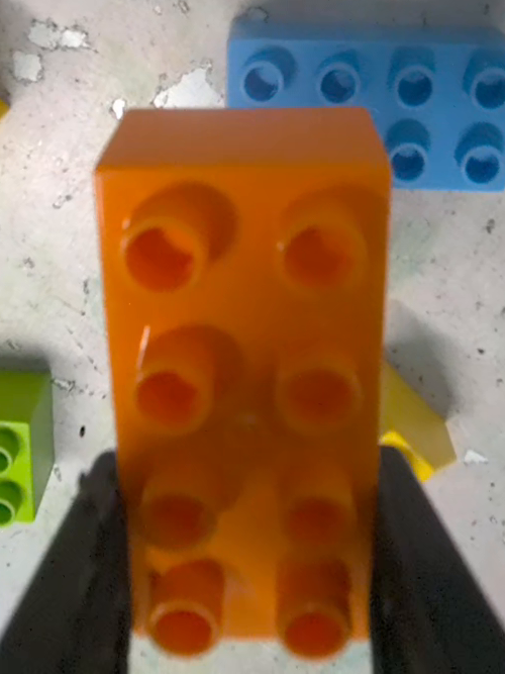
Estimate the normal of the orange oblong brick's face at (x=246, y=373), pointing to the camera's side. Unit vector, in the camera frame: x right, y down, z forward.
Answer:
(0.04, 0.55, -0.84)
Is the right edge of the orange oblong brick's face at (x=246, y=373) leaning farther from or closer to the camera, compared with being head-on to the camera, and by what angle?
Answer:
2 deg farther from the camera
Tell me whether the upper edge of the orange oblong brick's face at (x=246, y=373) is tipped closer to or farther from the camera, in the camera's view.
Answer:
closer to the camera
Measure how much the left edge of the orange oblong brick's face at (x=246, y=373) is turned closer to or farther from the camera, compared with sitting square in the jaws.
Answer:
1 deg closer to the camera
